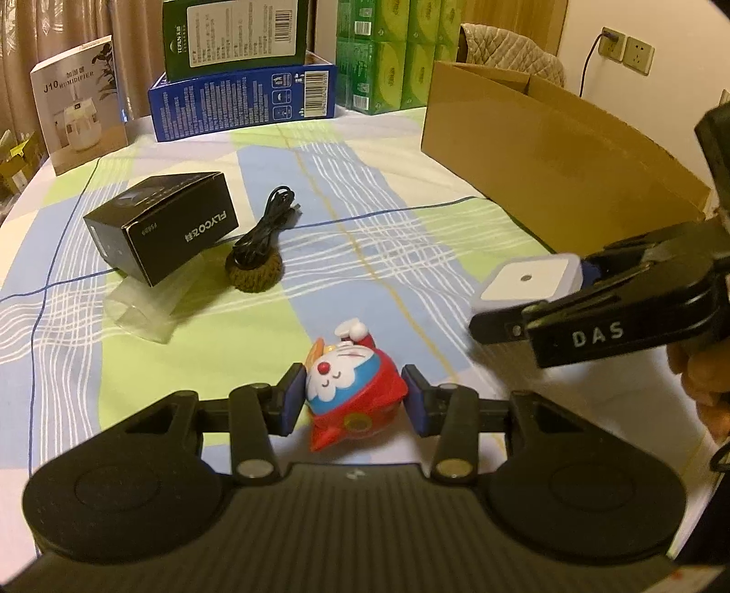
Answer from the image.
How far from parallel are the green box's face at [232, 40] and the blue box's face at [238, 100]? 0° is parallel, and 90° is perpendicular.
1°
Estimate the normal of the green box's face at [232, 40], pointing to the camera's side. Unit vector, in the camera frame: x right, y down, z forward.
[0.36, 0.72, -0.59]
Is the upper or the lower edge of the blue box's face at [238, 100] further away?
lower
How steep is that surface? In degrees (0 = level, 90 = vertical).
88°
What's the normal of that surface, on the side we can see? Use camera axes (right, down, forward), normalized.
[0.37, 0.71, -0.60]
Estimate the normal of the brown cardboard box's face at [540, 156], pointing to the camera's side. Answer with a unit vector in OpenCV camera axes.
[-0.85, 0.36, -0.38]
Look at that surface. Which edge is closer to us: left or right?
right
